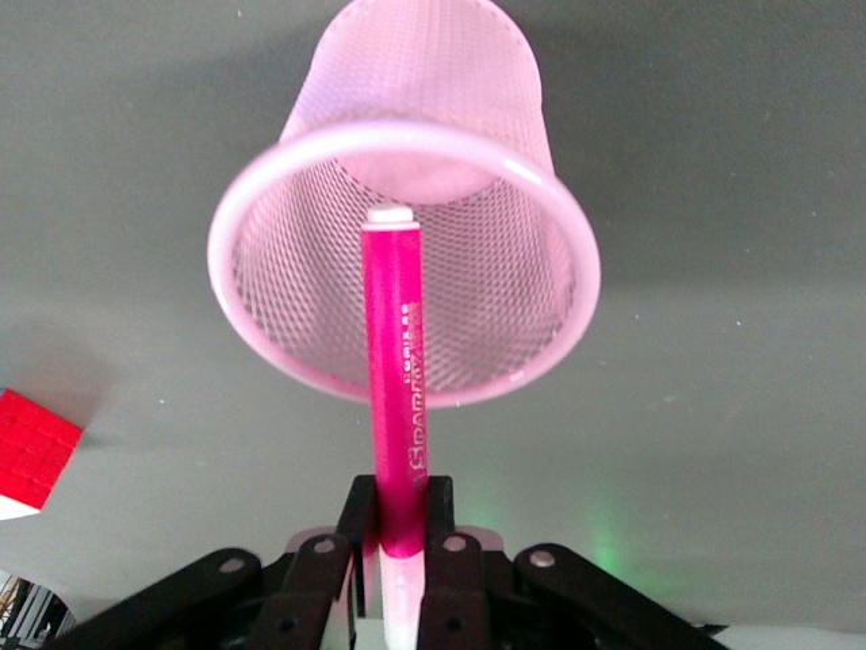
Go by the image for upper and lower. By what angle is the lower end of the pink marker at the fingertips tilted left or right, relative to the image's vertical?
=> 2° right
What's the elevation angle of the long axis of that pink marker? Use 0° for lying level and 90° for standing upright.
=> 30°
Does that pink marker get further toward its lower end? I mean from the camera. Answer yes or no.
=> yes
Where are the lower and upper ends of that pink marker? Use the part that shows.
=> (405, 649) and (392, 206)
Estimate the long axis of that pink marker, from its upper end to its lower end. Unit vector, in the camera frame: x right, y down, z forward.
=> [0.00, 0.95, 0.32]
